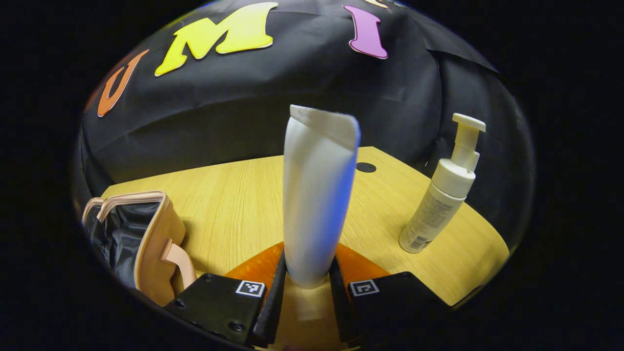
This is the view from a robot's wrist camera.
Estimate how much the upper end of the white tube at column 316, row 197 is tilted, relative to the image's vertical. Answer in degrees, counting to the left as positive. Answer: -4
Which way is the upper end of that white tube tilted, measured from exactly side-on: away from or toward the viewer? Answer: Toward.
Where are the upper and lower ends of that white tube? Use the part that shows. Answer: column 322, row 105 and column 308, row 288
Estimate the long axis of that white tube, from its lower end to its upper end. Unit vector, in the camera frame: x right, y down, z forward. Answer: (0.05, -0.95, -0.30)
